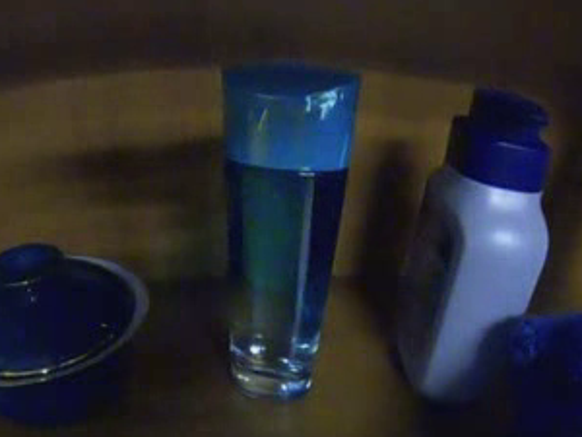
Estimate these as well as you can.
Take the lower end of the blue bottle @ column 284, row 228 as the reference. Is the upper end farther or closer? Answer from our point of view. closer
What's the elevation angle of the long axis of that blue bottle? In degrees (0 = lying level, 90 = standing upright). 87 deg
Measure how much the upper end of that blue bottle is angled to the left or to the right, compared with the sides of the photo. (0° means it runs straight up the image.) to the right by 6 deg
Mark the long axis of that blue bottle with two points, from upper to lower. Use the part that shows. column 299, row 64 and column 264, row 396
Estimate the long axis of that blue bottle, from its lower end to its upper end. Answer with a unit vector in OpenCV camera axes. x=0.09, y=-0.87, z=-0.49
